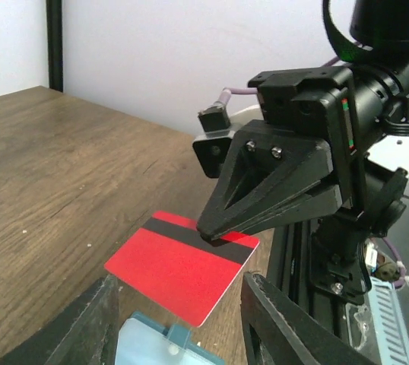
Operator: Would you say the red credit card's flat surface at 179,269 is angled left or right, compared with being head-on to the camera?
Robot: left
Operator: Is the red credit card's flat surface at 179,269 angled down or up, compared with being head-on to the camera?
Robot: up
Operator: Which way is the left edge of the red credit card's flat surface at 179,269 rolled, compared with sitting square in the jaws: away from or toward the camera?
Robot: away
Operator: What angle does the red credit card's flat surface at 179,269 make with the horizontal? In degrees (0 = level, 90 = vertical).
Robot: 35°
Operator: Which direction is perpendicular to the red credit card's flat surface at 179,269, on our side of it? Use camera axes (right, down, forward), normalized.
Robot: x=-0.37, y=-0.77, z=-0.52
